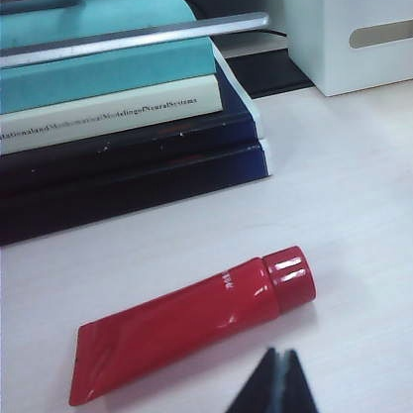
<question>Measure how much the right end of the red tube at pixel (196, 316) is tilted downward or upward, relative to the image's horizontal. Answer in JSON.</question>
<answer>{"direction": "up", "degrees": 23}</answer>
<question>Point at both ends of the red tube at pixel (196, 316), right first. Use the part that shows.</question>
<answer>(309, 268) and (60, 373)</answer>
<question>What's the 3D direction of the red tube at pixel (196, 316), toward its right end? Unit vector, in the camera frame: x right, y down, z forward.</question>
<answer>(0.94, -0.34, 0.02)</answer>
